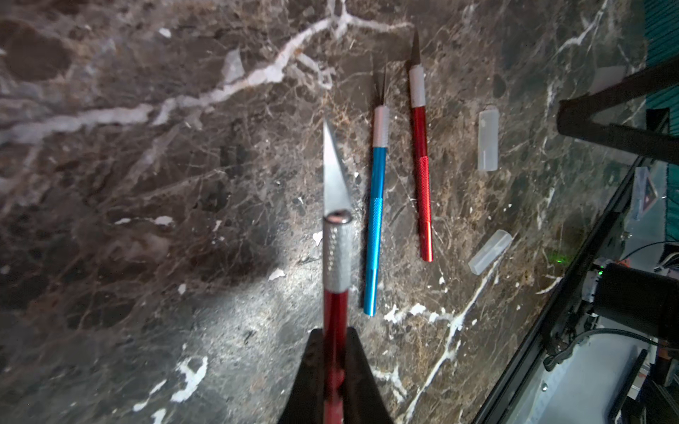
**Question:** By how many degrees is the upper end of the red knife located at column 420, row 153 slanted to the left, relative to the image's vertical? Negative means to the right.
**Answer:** 3

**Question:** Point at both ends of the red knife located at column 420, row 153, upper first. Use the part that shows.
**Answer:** column 413, row 29 and column 426, row 261

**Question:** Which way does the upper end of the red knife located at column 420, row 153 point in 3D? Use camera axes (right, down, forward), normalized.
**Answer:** x=-0.14, y=-0.95, z=-0.27

